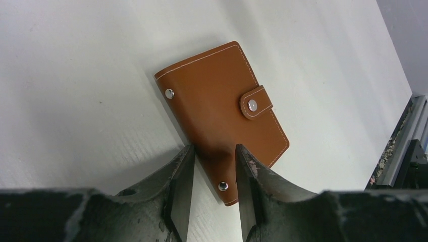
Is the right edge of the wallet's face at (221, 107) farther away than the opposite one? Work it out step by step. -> Normal (right, down, forward): [0.55, -0.14, -0.83]
Result: yes
